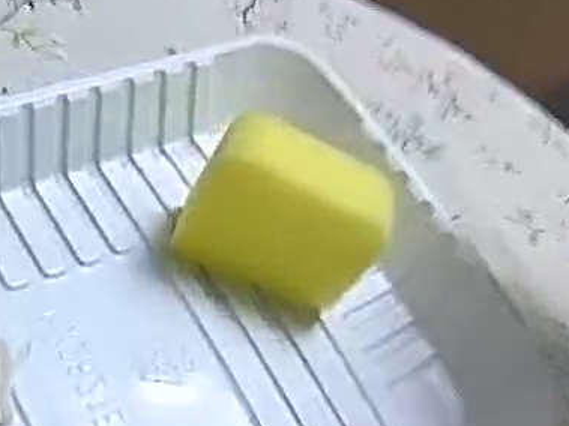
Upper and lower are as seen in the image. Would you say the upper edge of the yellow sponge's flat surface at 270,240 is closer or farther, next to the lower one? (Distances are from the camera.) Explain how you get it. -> Normal (right, down, forward): [-0.08, 0.61, -0.79]
Result: closer
